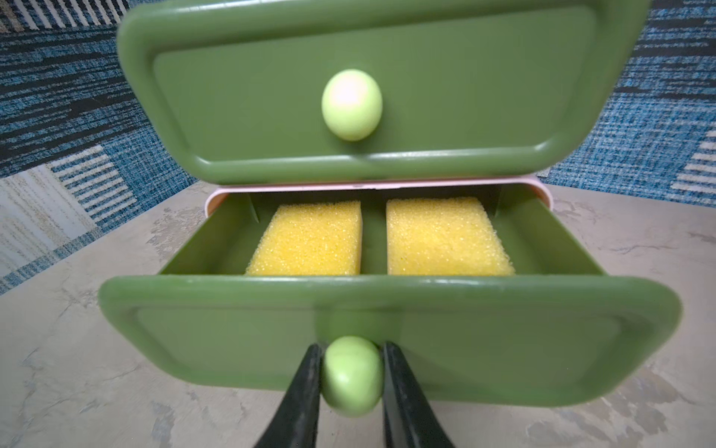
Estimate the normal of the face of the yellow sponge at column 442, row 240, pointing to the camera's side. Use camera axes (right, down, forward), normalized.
x=-0.10, y=-0.75, z=-0.66
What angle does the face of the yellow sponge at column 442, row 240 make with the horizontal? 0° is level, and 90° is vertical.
4 deg
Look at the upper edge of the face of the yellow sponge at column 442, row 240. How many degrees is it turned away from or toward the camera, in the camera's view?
45 deg away from the camera
